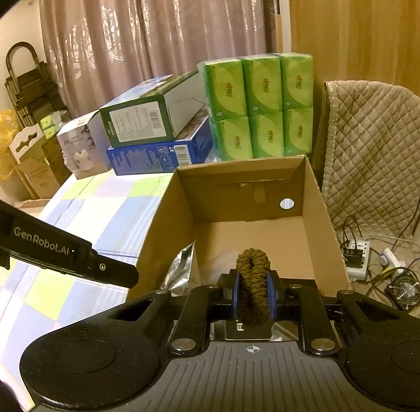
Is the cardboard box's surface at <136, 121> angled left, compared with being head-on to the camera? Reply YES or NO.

YES

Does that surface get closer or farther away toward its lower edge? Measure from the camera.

Farther away.

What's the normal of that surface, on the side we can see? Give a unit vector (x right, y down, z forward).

(-0.24, 0.67, -0.70)

